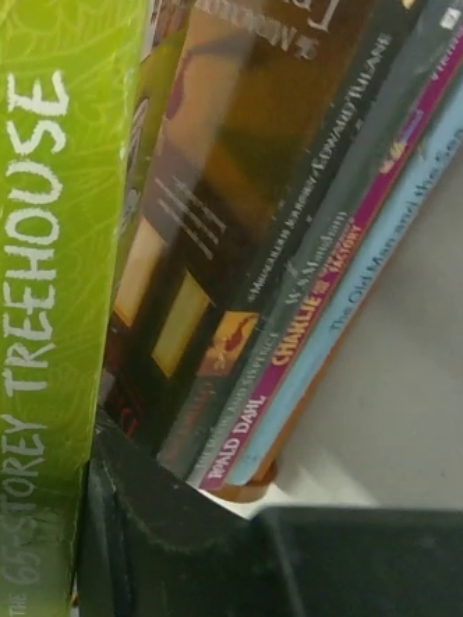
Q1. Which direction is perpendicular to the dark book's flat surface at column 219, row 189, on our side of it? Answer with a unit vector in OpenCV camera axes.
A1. (-0.74, 0.01, -0.67)

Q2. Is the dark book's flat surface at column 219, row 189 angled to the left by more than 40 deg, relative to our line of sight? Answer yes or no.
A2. Yes

